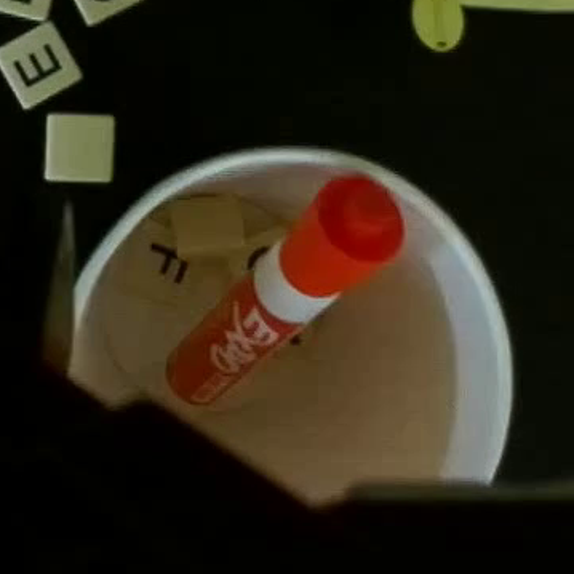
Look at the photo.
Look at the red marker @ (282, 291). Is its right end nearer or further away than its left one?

nearer

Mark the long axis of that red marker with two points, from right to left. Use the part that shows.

(389, 193) and (173, 391)

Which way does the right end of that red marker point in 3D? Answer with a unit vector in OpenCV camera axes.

(0.41, -0.37, -0.83)

